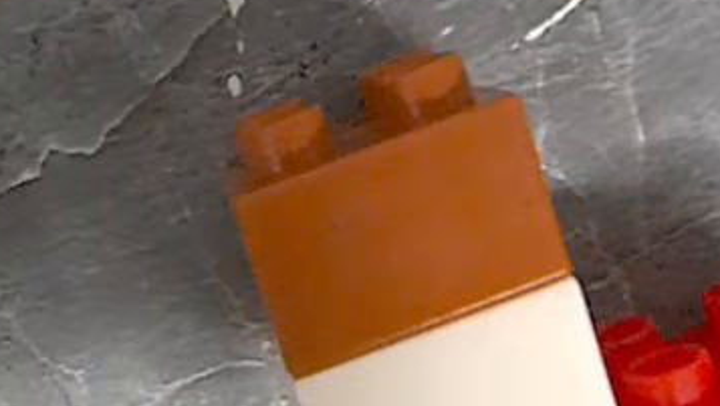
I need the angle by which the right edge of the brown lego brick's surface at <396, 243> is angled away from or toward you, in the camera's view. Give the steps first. Normal (right, down, forward): [0.12, 0.08, -0.99]
Result: 9° away
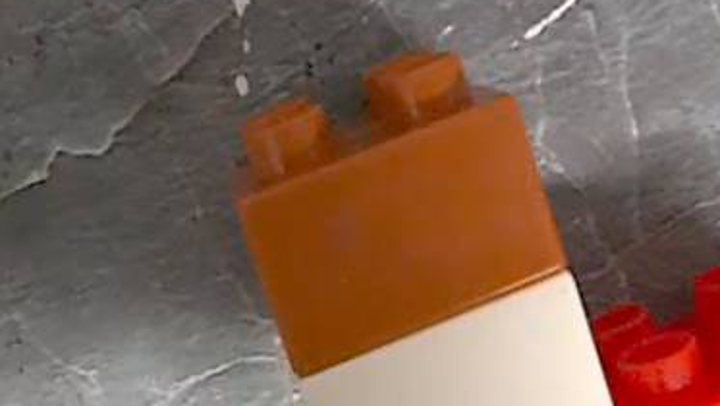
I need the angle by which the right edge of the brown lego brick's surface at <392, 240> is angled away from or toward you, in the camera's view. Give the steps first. Normal (right, down, forward): [0.10, 0.10, -0.99]
Result: 7° away
